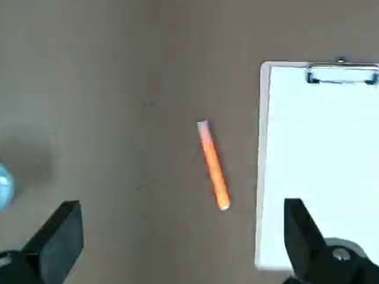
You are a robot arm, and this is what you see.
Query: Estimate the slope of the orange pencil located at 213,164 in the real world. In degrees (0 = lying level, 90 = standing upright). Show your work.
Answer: Ends: upper 201,120; lower 226,209
Axis, lower to upper (right, down, forward): x=-0.27, y=-0.94, z=-0.19
Up: x=-0.11, y=0.27, z=-0.96
Result: 2 degrees
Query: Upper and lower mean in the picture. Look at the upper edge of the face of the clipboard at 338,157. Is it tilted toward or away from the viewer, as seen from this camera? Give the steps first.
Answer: Normal (right, down, forward): x=-0.12, y=0.28, z=-0.95
Result: Toward
